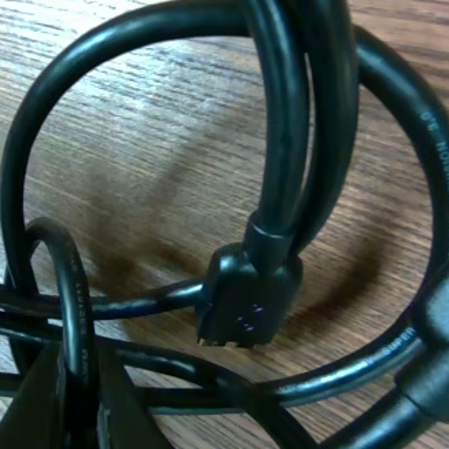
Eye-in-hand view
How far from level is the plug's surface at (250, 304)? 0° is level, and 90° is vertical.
38°
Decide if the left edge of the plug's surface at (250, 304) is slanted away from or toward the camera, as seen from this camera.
toward the camera
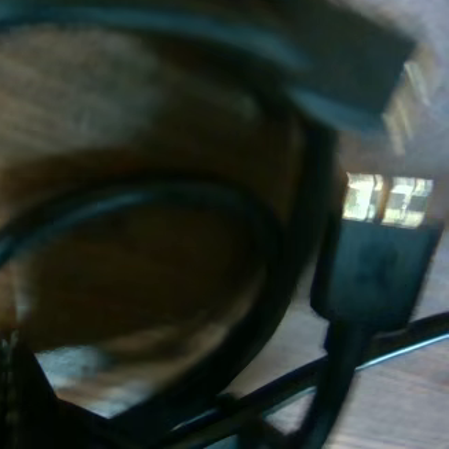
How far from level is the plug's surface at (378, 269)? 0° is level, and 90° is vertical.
20°
